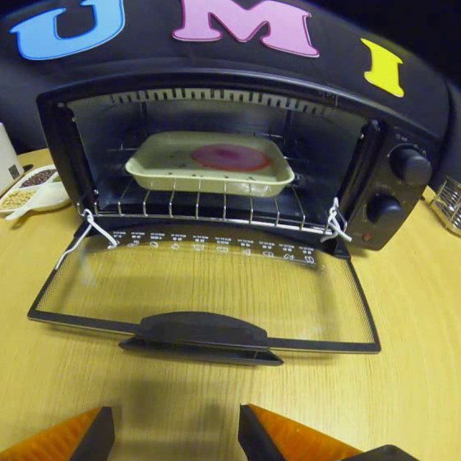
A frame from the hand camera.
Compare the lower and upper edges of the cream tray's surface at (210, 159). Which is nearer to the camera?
lower
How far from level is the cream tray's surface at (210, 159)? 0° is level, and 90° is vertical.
2 degrees
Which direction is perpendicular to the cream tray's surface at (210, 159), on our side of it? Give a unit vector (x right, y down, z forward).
x=0.11, y=-0.71, z=-0.69
